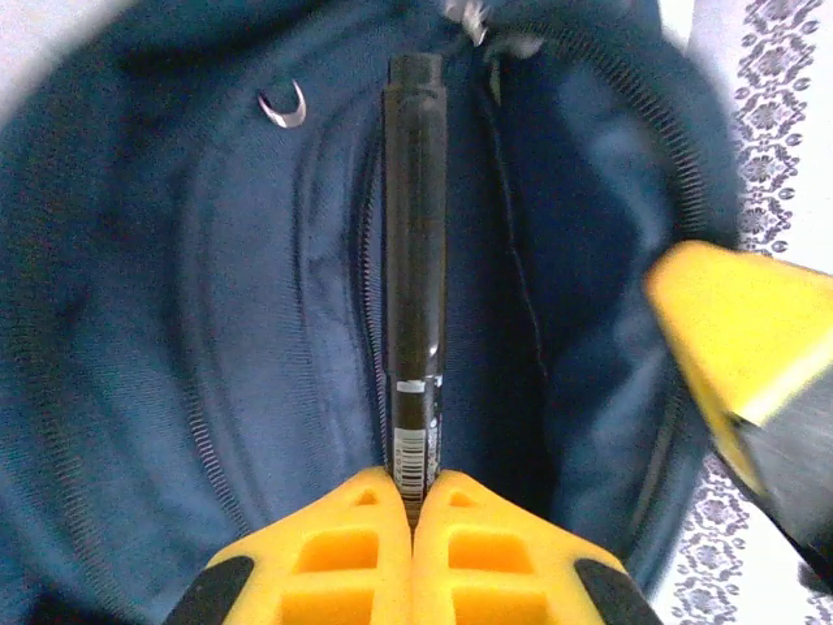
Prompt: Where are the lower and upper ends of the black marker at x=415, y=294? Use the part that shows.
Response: x=412, y=526 and x=418, y=52

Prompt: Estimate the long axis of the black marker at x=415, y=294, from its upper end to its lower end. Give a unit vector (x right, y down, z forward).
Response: (-0.01, 0.96, 0.28)

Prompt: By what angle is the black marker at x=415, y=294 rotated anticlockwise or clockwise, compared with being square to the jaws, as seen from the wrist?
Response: 0°

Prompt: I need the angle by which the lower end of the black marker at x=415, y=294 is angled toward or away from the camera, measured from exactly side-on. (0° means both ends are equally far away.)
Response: away by 17°

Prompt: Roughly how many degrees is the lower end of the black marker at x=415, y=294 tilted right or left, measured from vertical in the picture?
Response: left by 1°

